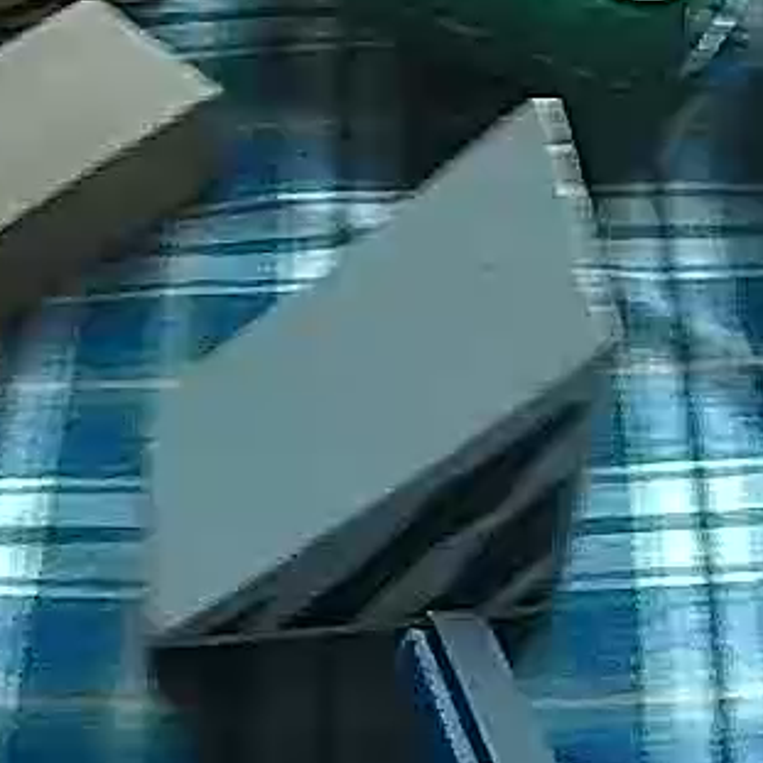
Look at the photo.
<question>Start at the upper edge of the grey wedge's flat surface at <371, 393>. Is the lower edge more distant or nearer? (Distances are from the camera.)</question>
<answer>nearer</answer>
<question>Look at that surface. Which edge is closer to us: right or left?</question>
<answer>right</answer>
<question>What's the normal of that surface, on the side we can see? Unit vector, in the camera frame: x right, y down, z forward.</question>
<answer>x=-0.68, y=-0.37, z=-0.63</answer>
